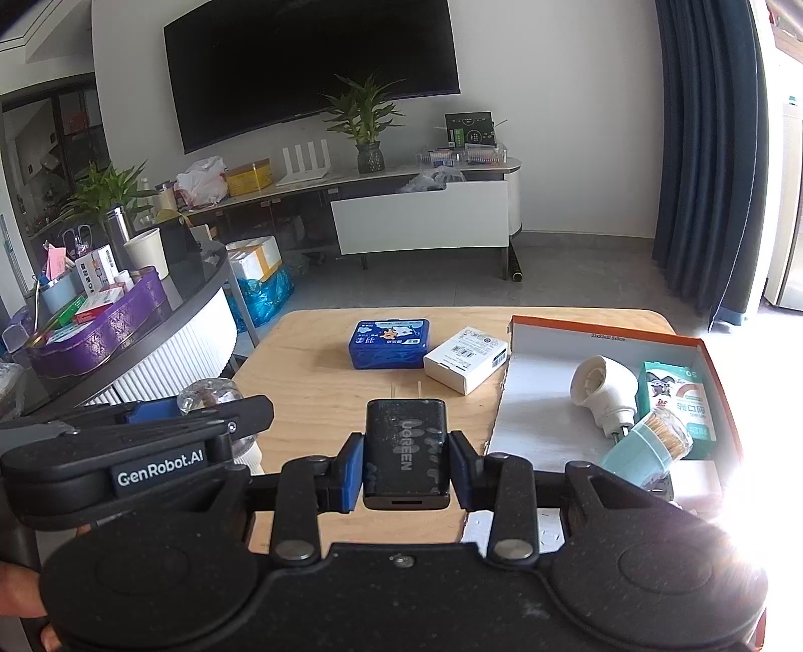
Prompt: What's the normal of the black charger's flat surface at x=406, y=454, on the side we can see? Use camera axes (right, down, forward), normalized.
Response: [-0.06, -0.70, -0.71]

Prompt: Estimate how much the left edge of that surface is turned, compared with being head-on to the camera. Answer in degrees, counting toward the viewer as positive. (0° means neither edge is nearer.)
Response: -3

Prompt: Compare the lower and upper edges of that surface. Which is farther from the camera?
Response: upper

